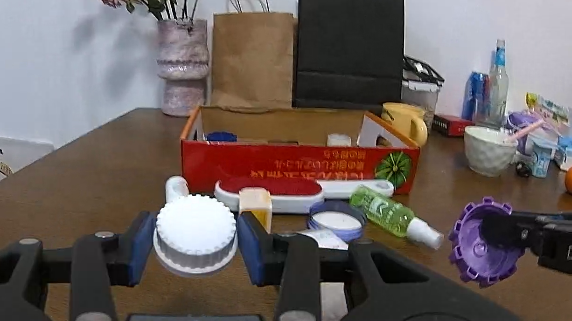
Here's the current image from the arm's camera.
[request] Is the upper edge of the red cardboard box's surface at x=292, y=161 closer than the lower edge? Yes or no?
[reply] Yes.
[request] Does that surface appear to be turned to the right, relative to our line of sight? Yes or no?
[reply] Yes.
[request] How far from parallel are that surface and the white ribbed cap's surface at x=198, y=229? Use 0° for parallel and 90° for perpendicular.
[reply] 71°.
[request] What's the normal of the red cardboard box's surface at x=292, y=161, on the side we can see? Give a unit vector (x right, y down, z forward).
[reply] [0.15, 0.36, -0.92]
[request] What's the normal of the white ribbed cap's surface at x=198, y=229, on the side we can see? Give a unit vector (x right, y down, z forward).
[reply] [0.18, -0.76, -0.63]
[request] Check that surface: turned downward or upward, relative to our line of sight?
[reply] Up.
